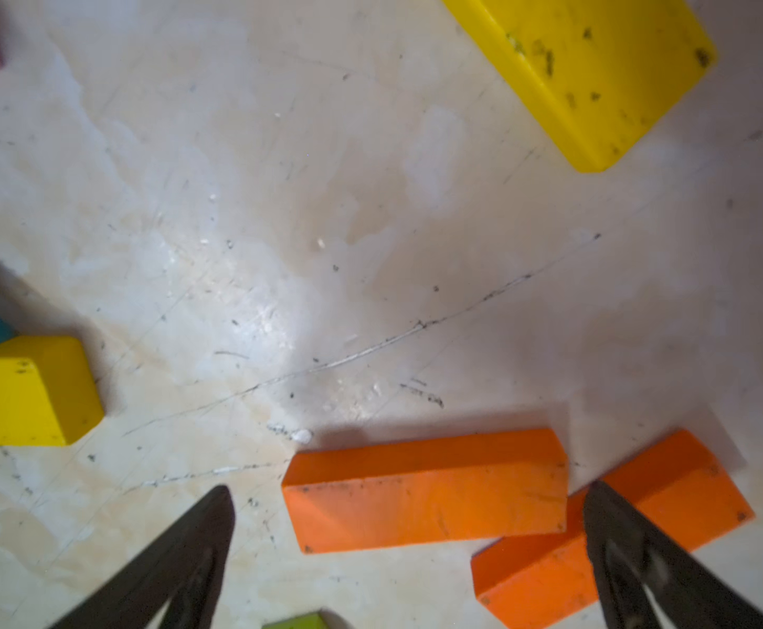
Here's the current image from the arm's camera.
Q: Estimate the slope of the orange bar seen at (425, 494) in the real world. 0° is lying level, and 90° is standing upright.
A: 0°
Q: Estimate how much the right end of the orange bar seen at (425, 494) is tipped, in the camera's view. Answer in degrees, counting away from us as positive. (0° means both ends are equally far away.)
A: -2
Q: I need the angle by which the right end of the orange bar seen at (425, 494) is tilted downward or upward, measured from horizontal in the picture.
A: 5° upward
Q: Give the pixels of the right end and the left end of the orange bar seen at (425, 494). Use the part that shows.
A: (572, 480) and (281, 508)
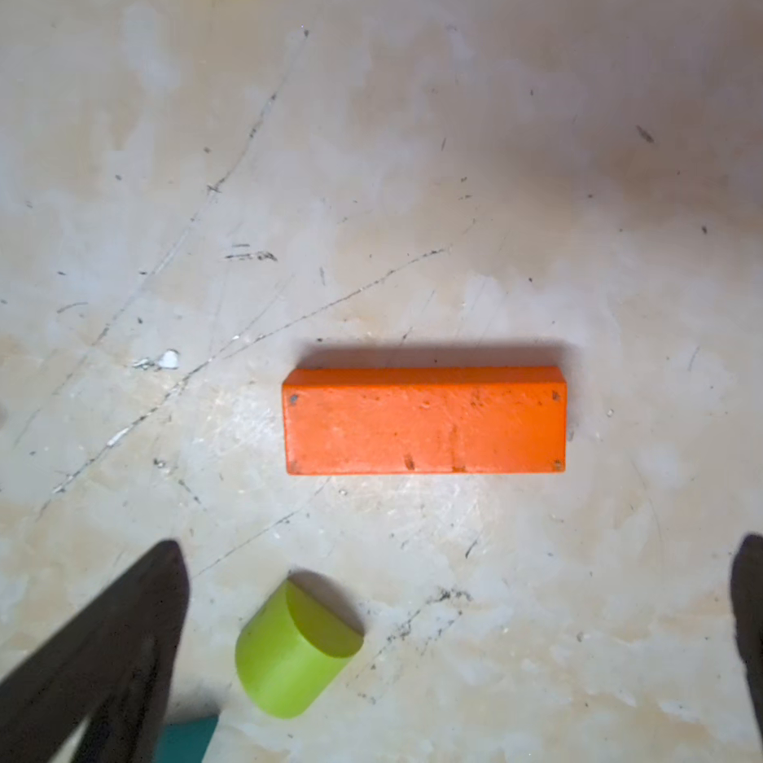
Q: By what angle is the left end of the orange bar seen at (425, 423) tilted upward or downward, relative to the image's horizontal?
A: 0°
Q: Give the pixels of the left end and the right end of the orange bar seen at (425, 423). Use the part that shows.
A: (280, 423) and (569, 423)
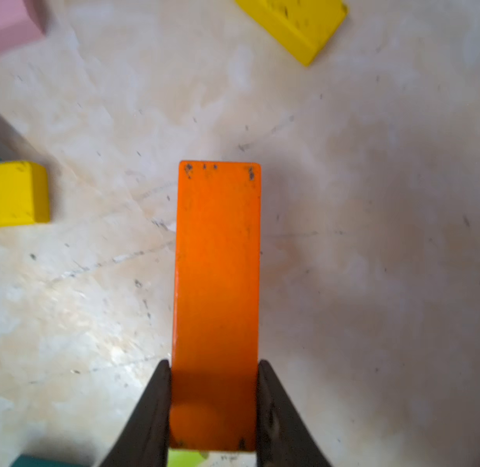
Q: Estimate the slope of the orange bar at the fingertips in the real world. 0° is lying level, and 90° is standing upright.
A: 4°
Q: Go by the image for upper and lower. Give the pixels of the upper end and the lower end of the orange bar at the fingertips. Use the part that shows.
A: (221, 161) and (211, 451)
